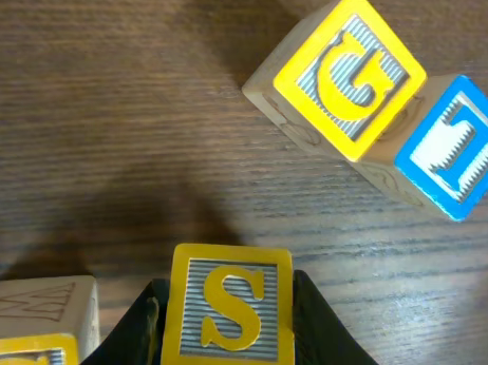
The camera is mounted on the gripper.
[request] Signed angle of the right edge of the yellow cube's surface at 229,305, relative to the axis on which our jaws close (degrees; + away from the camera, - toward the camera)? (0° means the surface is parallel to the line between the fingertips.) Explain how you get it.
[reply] Normal (right, down, forward): (0.08, -0.39, -0.92)
Line between the fingertips: (1.00, 0.01, 0.07)
Result: 1
